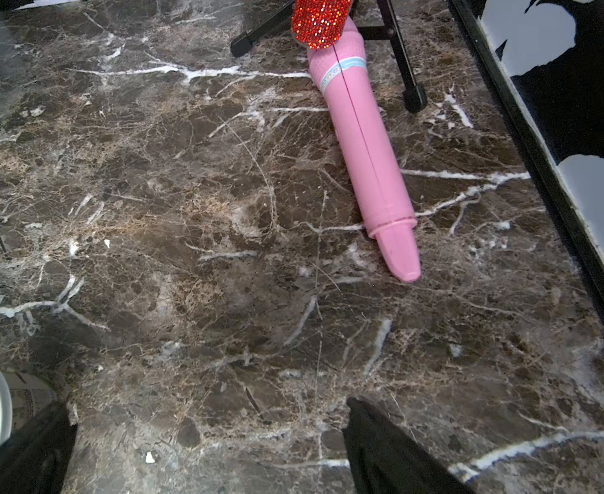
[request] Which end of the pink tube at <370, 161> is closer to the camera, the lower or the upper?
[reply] lower
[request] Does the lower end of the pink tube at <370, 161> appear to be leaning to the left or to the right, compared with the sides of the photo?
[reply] right
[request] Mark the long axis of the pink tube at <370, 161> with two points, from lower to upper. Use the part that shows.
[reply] <407, 282> and <330, 31>
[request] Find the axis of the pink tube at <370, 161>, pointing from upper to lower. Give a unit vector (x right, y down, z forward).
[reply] [0.21, 0.95, -0.23]
